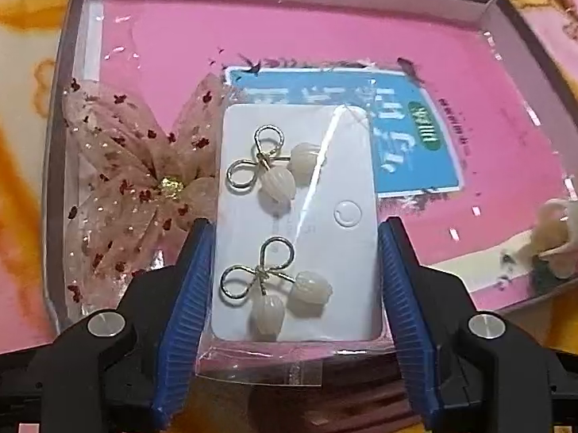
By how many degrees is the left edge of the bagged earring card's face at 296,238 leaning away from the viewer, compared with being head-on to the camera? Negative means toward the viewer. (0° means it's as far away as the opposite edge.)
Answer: -2
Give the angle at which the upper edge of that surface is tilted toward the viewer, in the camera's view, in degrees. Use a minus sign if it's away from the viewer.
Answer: -13
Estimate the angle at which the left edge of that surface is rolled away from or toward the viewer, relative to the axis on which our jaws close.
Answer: 1° toward
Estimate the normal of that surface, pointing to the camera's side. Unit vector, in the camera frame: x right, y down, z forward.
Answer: x=0.02, y=-0.27, z=-0.96
